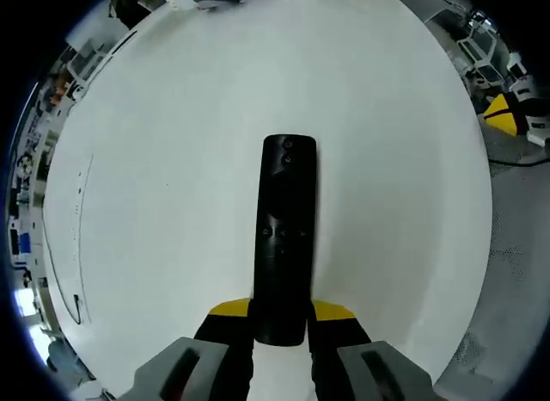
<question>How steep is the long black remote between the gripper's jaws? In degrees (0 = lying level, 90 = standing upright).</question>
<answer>3 deg.</answer>
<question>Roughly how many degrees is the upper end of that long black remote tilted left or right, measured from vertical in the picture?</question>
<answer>3 deg right.</answer>
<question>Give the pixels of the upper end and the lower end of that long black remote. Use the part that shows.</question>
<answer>[292, 135] and [280, 346]</answer>
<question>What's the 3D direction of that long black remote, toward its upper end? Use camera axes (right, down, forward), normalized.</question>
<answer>[0.06, -0.98, 0.19]</answer>
